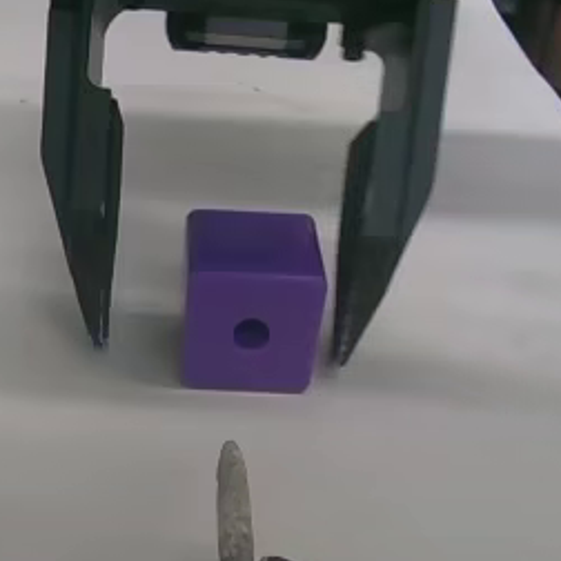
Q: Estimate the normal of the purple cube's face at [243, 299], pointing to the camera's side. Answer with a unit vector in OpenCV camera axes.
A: x=0.07, y=0.39, z=-0.92
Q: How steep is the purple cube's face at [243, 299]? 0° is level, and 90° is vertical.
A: 84 deg
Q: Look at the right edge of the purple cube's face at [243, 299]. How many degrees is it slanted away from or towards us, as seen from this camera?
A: Away by 2 deg
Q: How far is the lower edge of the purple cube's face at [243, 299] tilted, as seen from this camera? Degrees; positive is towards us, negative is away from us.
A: -24
